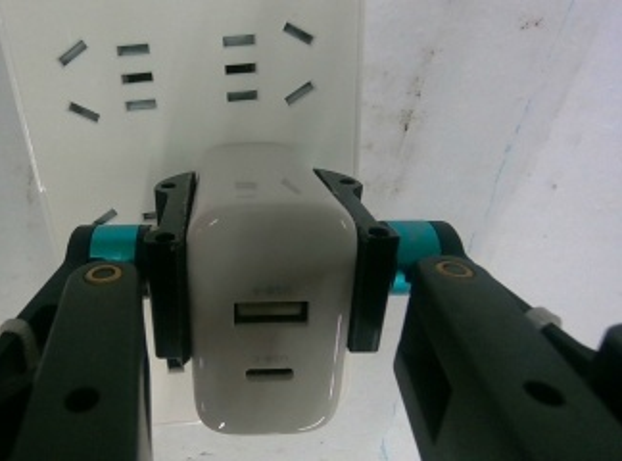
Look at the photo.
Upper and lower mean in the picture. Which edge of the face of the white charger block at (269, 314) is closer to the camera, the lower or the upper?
upper

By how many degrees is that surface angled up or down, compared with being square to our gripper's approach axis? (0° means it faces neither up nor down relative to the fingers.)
2 deg down

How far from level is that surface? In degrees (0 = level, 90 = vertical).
3 deg

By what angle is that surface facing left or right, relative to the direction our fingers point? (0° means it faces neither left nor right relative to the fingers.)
0 deg

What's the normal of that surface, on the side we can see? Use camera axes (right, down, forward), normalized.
(0.20, 0.34, -0.92)

